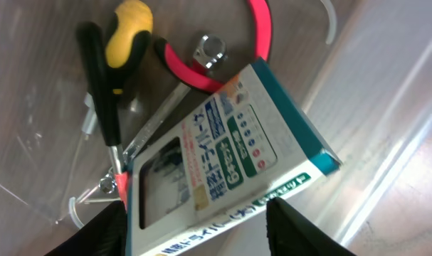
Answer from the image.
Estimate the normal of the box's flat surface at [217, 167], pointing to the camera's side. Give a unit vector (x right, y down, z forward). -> x=-0.61, y=-0.41, z=-0.68
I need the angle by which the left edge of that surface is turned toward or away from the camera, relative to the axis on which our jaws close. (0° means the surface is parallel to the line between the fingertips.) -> 40 degrees away
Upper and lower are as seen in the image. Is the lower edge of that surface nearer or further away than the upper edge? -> nearer
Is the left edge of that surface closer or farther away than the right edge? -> farther away
